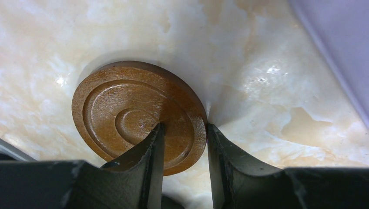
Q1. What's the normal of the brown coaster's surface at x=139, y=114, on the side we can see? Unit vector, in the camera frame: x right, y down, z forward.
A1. x=-0.17, y=0.54, z=-0.83

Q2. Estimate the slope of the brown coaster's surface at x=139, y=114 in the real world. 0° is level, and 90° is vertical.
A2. 0°

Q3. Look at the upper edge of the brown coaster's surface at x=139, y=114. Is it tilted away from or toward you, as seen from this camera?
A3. toward

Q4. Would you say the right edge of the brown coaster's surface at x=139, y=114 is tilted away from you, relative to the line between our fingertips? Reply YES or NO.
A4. NO

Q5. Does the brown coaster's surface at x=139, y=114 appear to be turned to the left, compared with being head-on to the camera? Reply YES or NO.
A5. YES

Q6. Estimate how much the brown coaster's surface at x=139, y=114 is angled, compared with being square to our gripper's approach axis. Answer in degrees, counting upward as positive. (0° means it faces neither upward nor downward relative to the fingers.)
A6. 17

